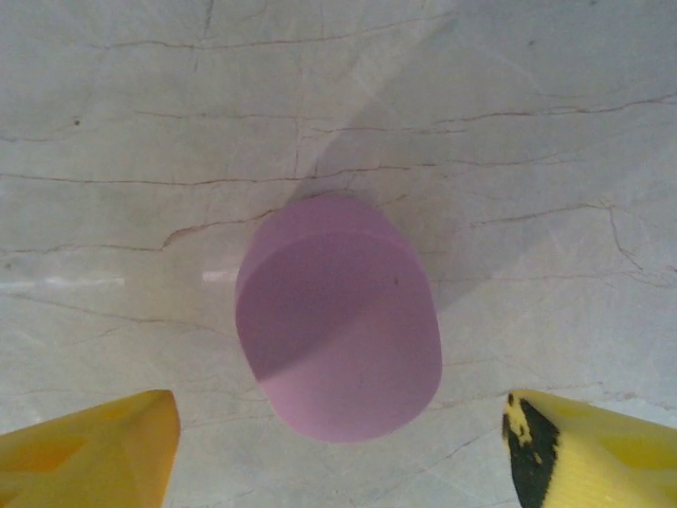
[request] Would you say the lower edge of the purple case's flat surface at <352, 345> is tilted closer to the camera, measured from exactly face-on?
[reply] no
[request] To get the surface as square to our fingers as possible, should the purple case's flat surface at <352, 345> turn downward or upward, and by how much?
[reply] turn it 3° upward
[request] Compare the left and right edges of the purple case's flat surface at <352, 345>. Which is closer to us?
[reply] the left edge
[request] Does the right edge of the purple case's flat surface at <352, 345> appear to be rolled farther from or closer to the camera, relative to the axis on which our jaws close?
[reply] farther from the camera
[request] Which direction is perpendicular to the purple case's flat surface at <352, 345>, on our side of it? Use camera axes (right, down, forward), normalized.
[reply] [0.15, 0.48, -0.87]
